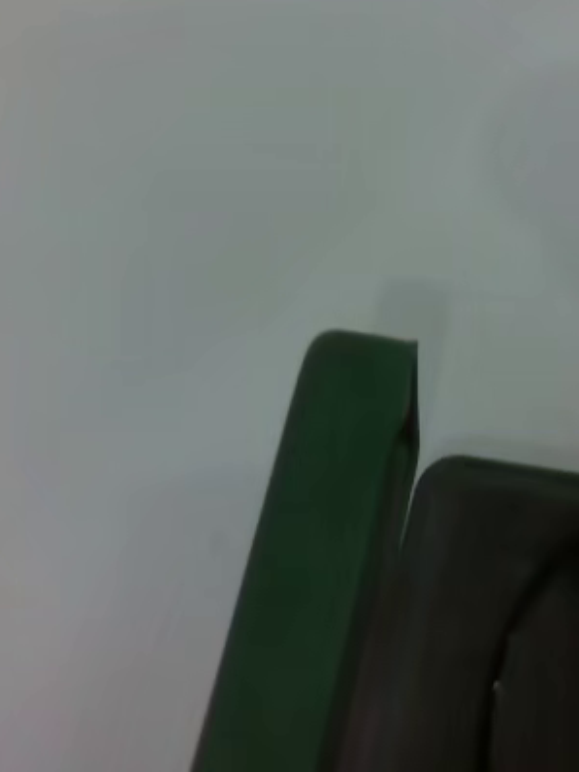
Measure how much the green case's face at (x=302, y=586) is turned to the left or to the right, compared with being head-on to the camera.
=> Left by 7°.
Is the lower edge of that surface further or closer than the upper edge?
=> Closer.
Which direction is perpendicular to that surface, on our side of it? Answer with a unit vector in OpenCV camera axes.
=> x=-0.14, y=-0.34, z=-0.93
